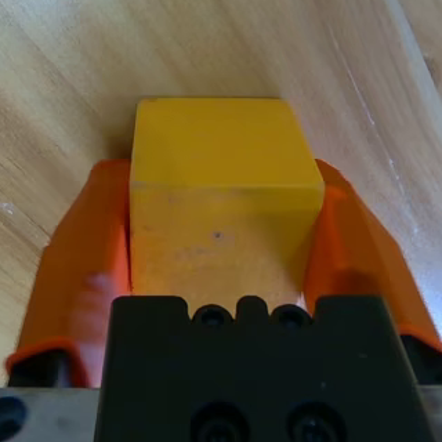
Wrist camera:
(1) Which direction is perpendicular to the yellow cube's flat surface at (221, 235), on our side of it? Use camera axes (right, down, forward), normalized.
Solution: (0.10, 0.65, -0.75)
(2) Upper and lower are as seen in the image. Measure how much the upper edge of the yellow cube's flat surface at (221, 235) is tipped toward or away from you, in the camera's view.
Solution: 42 degrees toward.
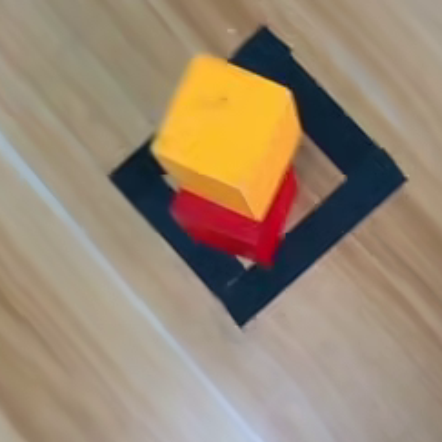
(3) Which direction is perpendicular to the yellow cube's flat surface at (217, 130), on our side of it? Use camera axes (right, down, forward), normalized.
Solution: (-0.22, -0.31, -0.92)
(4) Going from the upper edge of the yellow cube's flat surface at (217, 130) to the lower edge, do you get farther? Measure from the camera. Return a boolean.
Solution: False
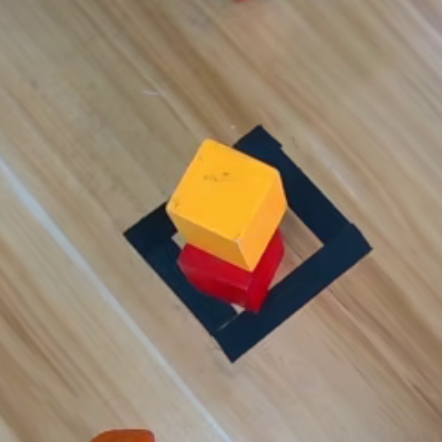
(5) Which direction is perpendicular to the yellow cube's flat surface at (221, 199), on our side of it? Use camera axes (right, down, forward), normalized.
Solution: (-0.19, -0.42, -0.89)
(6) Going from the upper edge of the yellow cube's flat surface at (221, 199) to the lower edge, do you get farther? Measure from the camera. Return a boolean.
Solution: False
